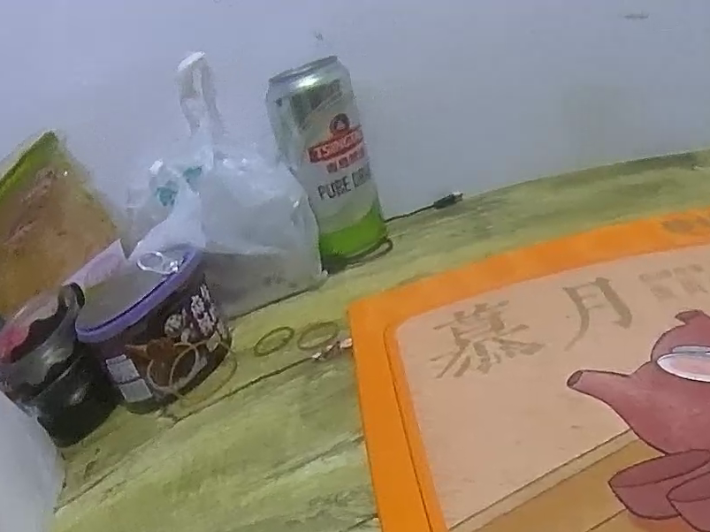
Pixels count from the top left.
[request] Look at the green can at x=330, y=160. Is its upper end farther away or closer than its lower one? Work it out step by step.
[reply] Ends: upper x=301, y=64; lower x=362, y=256
Axis, lower to upper (right, down, forward): [-0.35, -0.87, -0.35]
Result: closer
